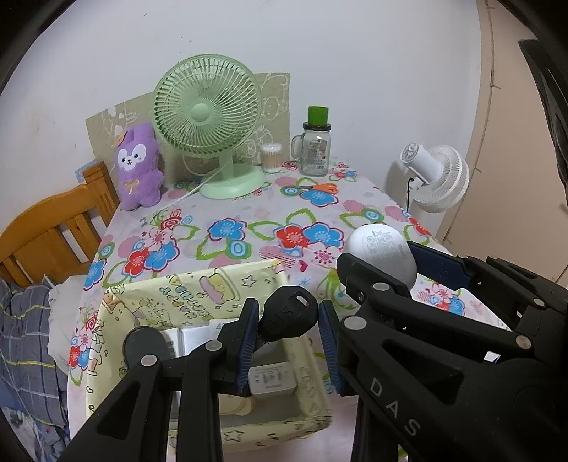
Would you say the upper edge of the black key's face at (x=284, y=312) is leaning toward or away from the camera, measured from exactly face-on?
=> Away.
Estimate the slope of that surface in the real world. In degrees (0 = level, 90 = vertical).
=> 15 degrees.
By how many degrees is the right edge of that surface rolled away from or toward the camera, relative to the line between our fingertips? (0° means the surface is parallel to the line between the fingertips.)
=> Toward by 15 degrees.
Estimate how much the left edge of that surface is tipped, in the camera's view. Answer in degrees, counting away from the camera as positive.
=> 15
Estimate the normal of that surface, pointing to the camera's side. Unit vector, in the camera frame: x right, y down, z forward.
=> x=-0.25, y=-0.69, z=-0.68
